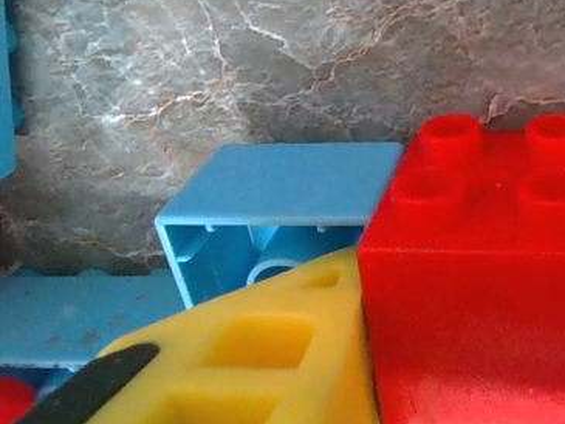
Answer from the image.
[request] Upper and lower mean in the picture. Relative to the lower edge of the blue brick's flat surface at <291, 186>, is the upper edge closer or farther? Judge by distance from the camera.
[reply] Farther
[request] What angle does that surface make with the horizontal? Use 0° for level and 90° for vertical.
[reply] 87°
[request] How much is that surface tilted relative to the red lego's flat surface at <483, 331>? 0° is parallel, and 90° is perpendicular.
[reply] 82°
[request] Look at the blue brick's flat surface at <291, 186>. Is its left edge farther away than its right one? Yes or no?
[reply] Yes
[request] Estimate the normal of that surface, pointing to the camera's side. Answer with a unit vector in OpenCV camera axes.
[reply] [-0.24, -0.76, -0.60]
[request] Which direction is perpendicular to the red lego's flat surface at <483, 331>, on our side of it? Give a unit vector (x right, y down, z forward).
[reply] [-0.36, 0.53, -0.76]
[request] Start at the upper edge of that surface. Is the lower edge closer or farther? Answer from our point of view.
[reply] Farther
